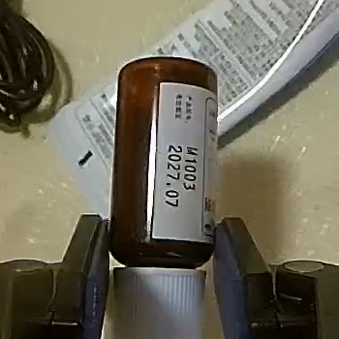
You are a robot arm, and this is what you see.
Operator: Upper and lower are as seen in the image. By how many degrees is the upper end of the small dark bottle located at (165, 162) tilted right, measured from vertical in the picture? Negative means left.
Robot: 3
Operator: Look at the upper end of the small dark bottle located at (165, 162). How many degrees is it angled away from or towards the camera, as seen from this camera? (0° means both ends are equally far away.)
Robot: 14° away.
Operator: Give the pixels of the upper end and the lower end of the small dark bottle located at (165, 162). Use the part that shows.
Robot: (171, 57) and (159, 267)
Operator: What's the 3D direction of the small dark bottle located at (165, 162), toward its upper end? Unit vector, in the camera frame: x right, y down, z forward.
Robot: (0.05, -0.97, 0.23)
